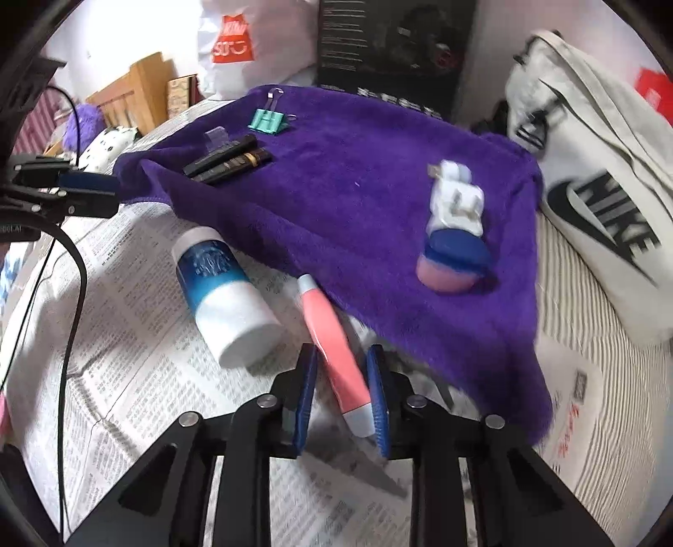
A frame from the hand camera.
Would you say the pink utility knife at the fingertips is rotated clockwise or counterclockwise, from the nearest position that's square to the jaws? CCW
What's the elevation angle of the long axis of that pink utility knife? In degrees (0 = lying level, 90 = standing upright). 3 degrees
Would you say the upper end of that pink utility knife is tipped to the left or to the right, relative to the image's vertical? Left
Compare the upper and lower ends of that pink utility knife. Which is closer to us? The lower end
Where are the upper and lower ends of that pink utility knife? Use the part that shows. column 304, row 274 and column 369, row 436
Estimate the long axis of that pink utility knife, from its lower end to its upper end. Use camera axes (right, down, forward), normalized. (-0.36, -0.81, 0.46)
